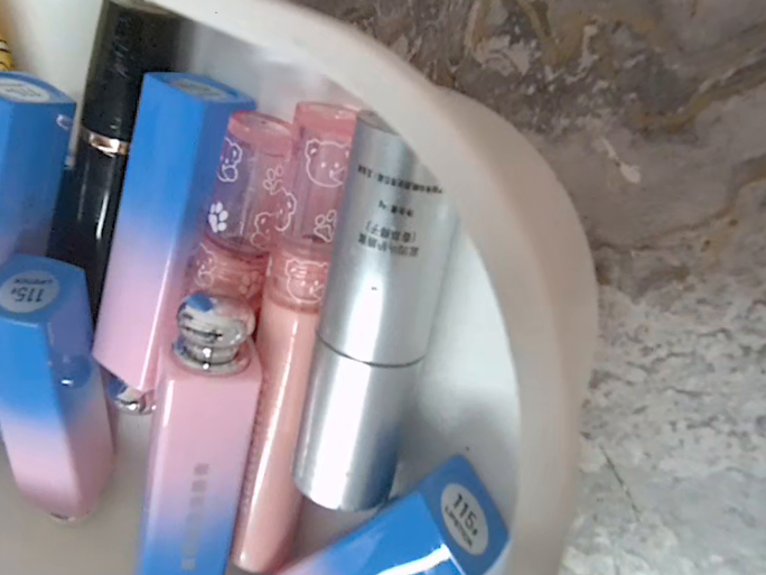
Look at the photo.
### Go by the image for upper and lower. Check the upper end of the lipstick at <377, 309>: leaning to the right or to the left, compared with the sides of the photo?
right

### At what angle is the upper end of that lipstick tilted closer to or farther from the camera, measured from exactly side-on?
24 degrees closer

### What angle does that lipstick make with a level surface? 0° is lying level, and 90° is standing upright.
2 degrees

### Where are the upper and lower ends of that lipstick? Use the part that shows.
<410, 119> and <342, 510>

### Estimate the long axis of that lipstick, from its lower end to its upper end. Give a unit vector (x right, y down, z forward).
[0.17, -0.92, -0.36]

